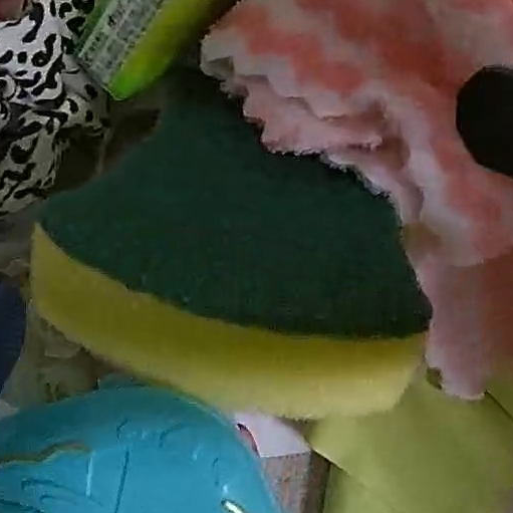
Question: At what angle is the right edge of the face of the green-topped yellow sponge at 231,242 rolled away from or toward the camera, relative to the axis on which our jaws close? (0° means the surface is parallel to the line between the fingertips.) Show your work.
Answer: Normal (right, down, forward): (0.15, -0.70, -0.69)
Line between the fingertips: (1.00, 0.01, -0.01)
Result: 9 deg away

